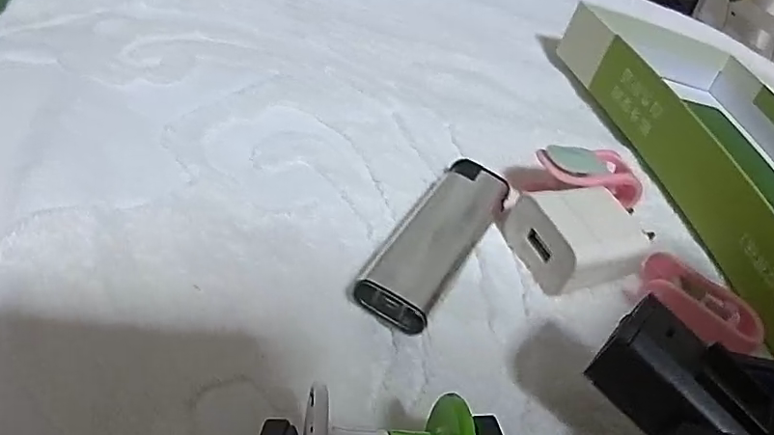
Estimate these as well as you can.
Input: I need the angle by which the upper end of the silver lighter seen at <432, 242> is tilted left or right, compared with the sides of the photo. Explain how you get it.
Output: Ends: upper <489, 168>; lower <374, 316>
Result: 38 degrees right.
